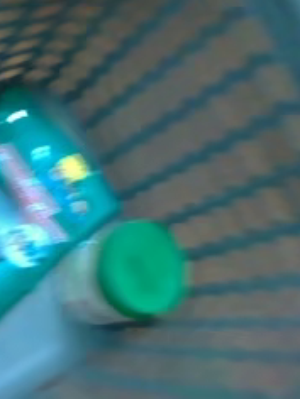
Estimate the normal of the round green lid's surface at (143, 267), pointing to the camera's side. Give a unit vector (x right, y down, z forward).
[0.42, -0.37, -0.83]
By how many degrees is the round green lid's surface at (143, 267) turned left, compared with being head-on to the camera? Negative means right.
-25
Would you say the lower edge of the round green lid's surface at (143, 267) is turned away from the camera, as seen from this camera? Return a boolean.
false
